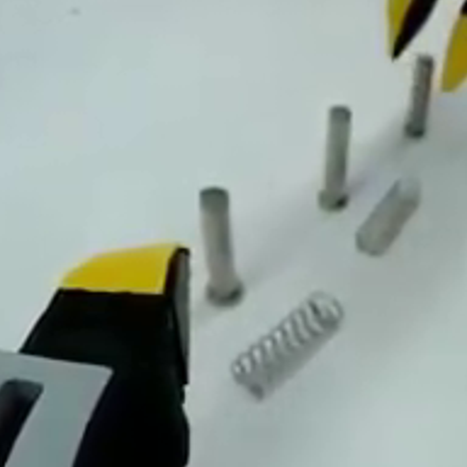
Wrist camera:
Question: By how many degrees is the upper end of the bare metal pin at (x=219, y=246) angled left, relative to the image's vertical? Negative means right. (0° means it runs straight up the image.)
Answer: 8

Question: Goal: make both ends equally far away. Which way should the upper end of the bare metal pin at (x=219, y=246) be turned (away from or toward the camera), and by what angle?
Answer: Turn it 45 deg away from the camera.

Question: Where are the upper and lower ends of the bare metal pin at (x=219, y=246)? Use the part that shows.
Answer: (x=211, y=188) and (x=228, y=305)

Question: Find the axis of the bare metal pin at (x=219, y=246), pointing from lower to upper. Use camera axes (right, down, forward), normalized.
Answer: (-0.06, -0.73, -0.68)

